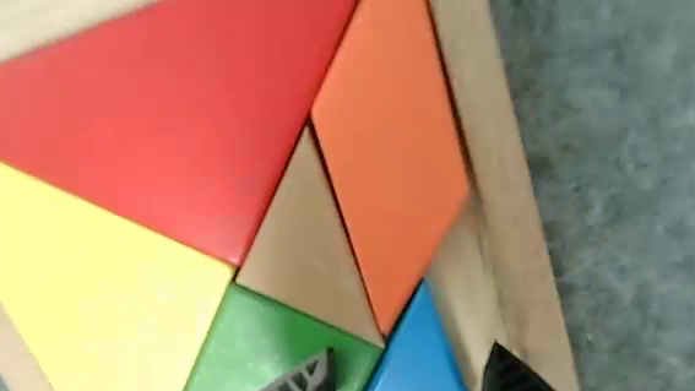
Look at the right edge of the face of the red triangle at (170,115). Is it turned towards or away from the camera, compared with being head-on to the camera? Towards the camera
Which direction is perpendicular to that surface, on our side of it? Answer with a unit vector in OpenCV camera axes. x=-0.07, y=0.18, z=-0.98
